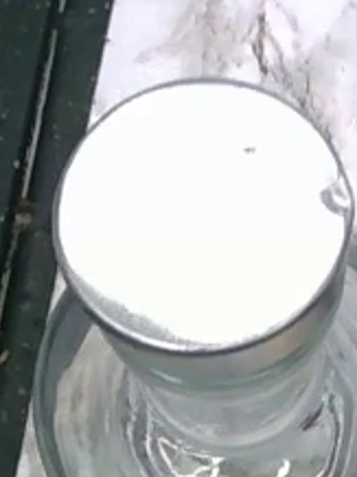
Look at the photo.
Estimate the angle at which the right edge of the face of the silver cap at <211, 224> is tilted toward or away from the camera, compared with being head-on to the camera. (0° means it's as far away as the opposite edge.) 3° toward the camera
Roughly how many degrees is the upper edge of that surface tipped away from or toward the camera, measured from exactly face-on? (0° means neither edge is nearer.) 20° away from the camera
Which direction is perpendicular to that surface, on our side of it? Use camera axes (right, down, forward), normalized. [-0.08, -0.33, -0.94]
